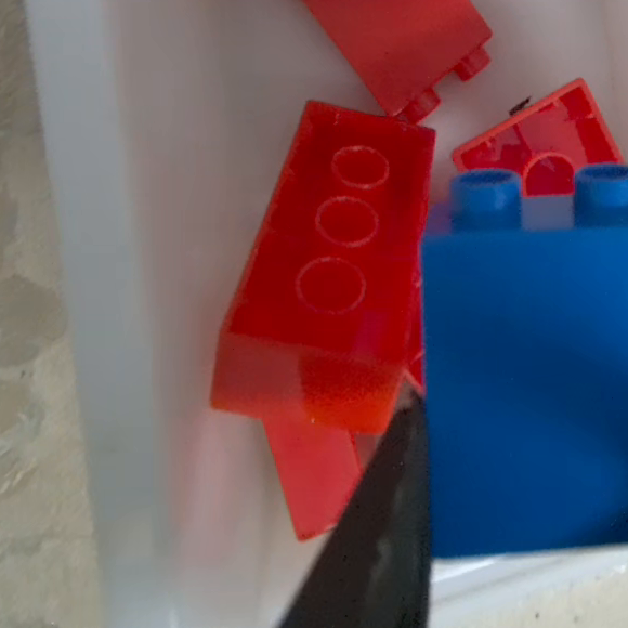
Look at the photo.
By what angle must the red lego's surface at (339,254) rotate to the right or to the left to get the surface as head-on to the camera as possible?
Turn it left by 6°.

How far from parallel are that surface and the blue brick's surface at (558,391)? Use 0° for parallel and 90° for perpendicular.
62°.

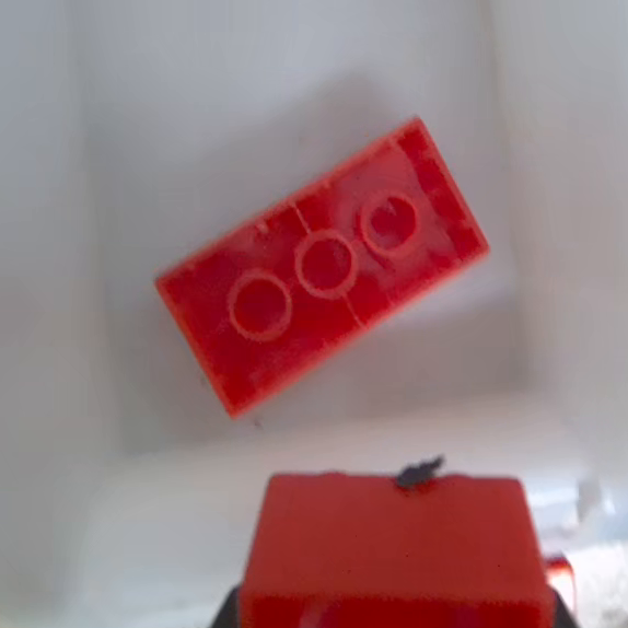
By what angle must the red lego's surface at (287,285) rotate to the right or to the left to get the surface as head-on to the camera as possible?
Turn it right by 4°.

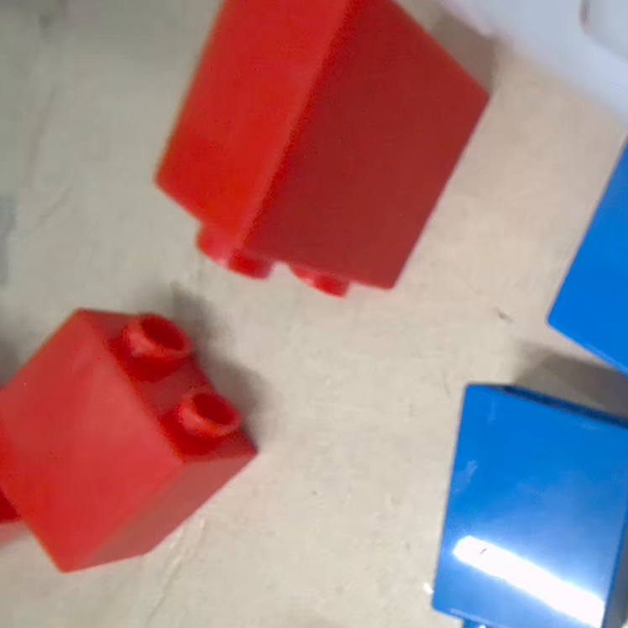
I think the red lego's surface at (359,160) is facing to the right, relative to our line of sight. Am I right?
Yep.

